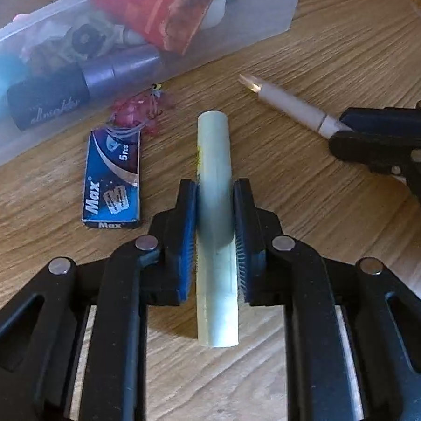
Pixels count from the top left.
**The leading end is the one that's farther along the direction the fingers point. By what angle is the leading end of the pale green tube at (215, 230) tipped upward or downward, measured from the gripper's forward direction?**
43° upward.

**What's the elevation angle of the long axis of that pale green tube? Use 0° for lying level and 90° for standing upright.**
4°.

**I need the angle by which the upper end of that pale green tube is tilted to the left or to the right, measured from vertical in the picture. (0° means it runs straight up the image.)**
2° to the left.

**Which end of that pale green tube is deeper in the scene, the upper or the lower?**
The upper end.

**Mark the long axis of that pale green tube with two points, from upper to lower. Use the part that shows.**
(212, 111) and (220, 347)

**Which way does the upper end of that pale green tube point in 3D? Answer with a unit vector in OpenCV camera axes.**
x=-0.02, y=-0.97, z=0.23

